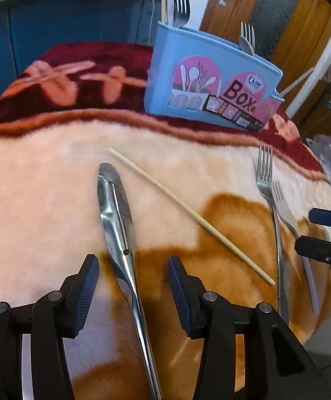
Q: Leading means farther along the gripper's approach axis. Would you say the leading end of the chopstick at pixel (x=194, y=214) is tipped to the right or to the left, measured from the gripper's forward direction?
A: To the left
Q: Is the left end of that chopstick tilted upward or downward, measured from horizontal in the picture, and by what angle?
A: Upward by 40°
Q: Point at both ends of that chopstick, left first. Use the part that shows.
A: (x=109, y=148) and (x=274, y=286)
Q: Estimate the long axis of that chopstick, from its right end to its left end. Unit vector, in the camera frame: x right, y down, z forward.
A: x=-0.78, y=-0.62, z=0.10
